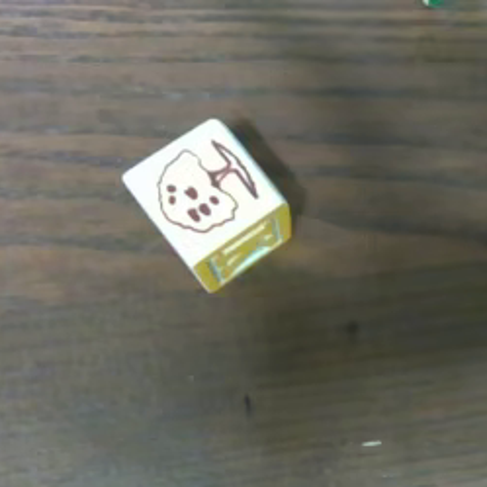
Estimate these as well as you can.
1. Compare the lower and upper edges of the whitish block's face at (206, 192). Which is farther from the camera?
upper
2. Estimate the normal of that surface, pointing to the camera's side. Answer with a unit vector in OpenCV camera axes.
x=-0.12, y=-0.31, z=-0.94
